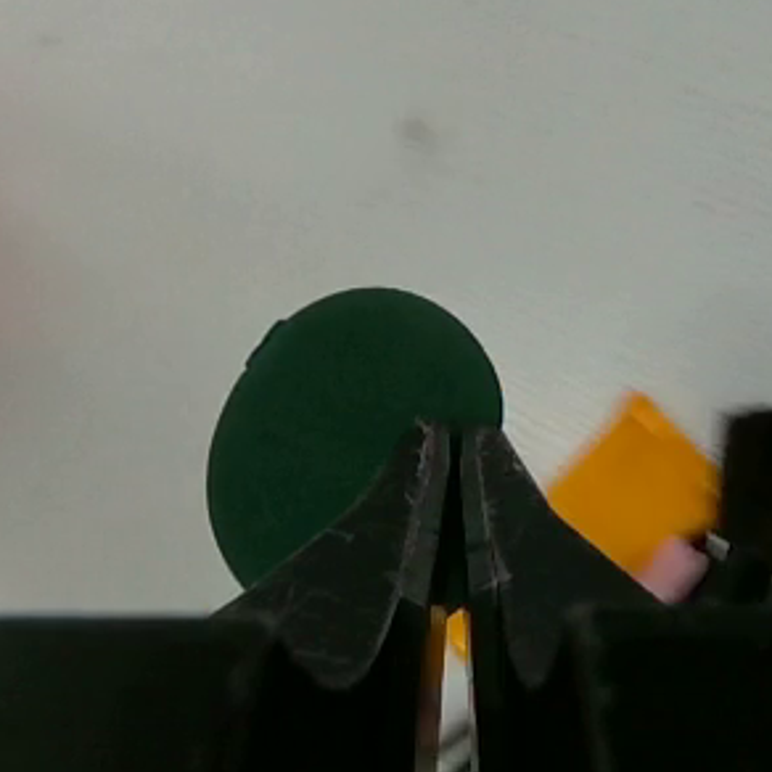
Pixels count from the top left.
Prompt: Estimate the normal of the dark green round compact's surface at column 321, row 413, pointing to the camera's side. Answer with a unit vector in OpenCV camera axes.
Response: (-0.32, -0.15, -0.94)

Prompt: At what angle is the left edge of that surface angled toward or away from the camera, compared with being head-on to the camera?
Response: 22 deg away.

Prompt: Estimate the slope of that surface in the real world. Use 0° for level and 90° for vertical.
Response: 8 deg.

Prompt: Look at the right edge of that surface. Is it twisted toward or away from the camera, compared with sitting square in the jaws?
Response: Toward.

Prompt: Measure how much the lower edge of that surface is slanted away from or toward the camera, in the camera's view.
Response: 8 deg toward.

